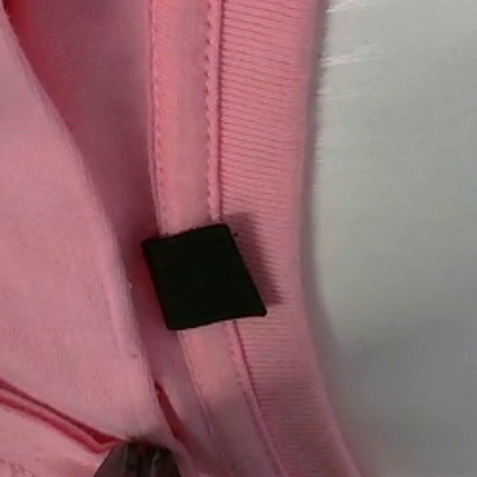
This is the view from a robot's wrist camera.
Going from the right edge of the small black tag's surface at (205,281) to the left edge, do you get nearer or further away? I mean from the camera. Further away
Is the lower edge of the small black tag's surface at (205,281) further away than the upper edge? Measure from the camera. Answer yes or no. Yes
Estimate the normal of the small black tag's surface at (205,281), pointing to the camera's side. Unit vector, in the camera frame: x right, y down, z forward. (-0.29, 0.42, -0.86)
